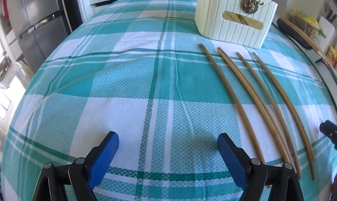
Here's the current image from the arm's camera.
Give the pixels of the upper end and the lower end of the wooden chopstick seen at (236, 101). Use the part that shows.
(200, 43) and (262, 163)
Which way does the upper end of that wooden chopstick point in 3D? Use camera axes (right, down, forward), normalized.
x=-0.20, y=-0.81, z=0.55
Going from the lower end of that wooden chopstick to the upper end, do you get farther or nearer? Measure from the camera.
Farther
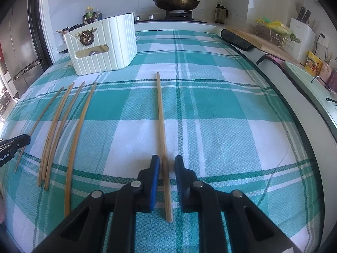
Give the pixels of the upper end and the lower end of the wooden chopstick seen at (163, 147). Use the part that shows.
(158, 71) and (170, 222)
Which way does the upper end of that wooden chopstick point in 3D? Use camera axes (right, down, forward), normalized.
x=-0.09, y=-0.78, z=0.62
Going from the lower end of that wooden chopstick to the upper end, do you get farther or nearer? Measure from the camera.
Farther
